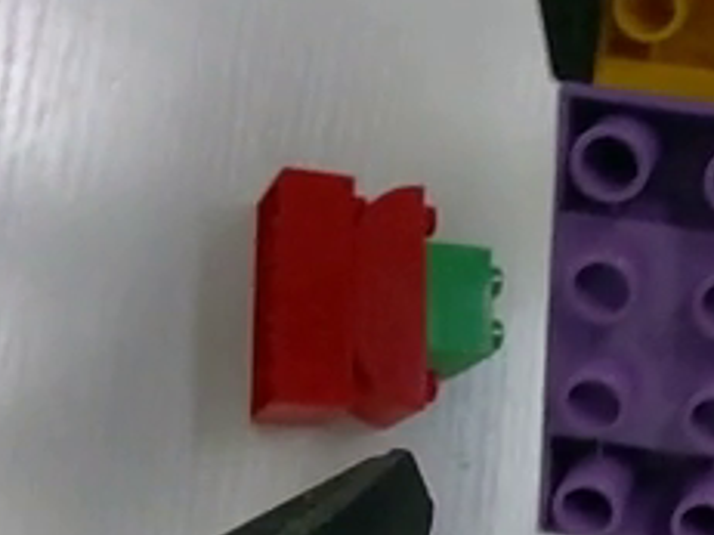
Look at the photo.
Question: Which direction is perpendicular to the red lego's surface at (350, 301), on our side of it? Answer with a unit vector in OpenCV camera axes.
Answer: x=0.24, y=-0.28, z=-0.93

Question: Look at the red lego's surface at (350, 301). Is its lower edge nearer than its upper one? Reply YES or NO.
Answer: YES

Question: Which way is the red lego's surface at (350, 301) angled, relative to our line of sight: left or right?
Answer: Right

